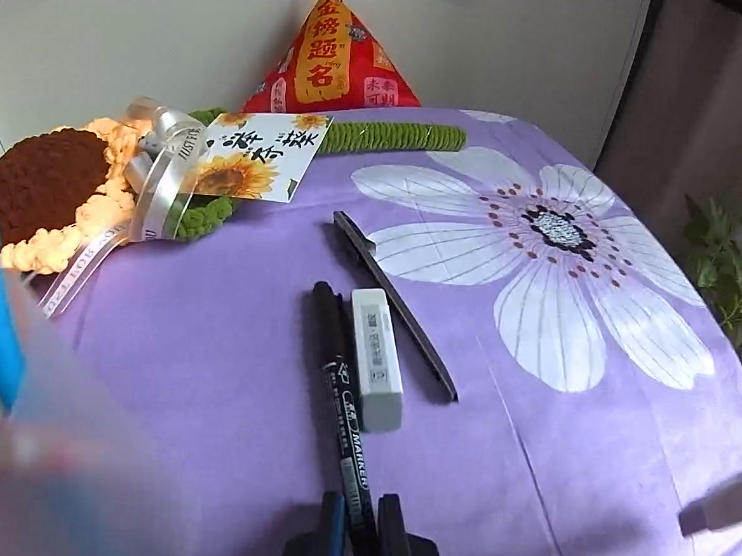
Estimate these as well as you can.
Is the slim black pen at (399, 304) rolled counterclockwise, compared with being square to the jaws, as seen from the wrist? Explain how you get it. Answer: Ends: upper (336, 210); lower (457, 401)
Axis, lower to upper (right, down, forward): (-0.41, -0.66, 0.63)
Fingers: (-0.02, 0.06, 1.00)
Result: yes
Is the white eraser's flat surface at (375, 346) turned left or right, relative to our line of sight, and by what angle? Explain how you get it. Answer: Normal (right, down, forward): (0.04, -0.73, -0.68)
Result: right by 4 degrees
